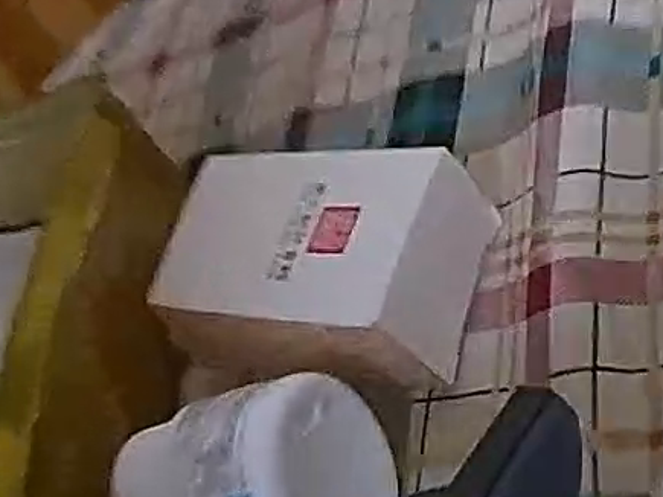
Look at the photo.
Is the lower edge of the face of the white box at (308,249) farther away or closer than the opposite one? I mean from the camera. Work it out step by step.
Normal (right, down, forward): (-0.59, -0.51, -0.62)
Result: closer
